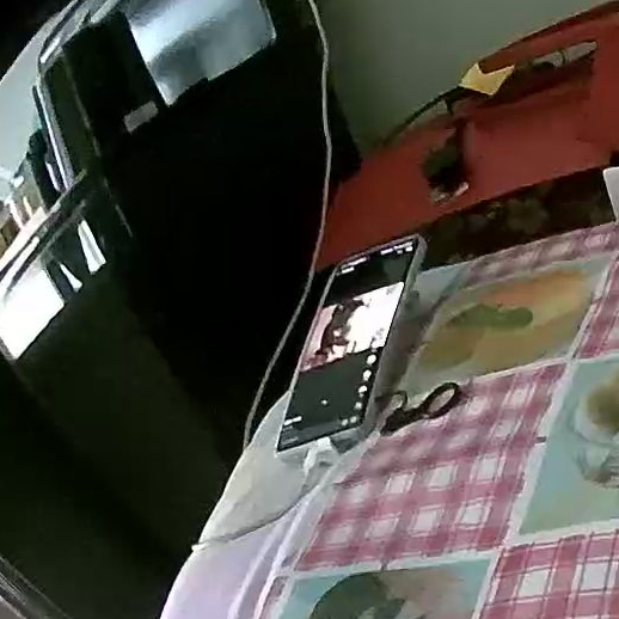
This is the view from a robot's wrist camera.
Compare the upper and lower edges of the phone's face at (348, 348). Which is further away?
the upper edge
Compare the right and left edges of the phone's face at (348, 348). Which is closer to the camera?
the right edge
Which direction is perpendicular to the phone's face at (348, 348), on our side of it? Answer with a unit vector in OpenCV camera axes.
x=-0.57, y=-0.63, z=-0.53
